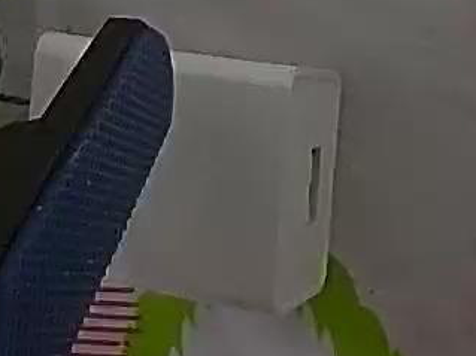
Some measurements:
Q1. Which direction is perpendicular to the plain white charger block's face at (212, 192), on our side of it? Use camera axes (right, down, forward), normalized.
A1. (-0.39, 0.07, -0.92)

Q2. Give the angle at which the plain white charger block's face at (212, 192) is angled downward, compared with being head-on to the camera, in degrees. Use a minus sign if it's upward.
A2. 5

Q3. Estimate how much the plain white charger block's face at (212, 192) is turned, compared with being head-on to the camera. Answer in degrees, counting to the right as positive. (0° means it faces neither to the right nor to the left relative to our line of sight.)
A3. -25

